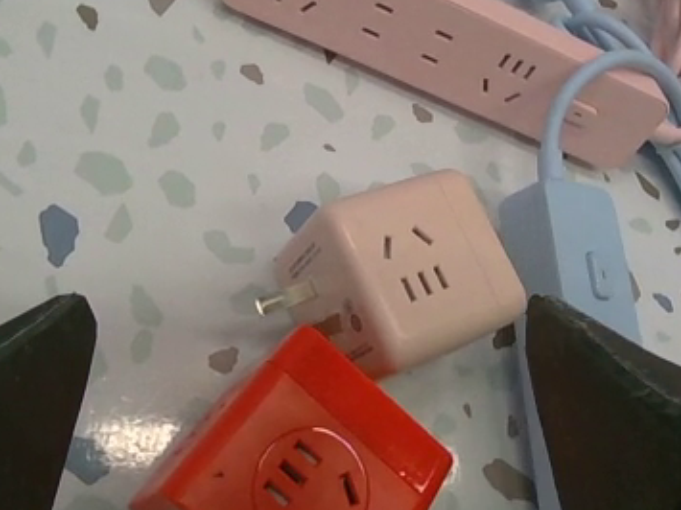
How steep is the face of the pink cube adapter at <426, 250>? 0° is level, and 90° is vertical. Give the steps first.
Normal (right, down, forward): x=0.37, y=-0.34, z=-0.87
Up: x=0.37, y=-0.35, z=-0.86
Result: 1°
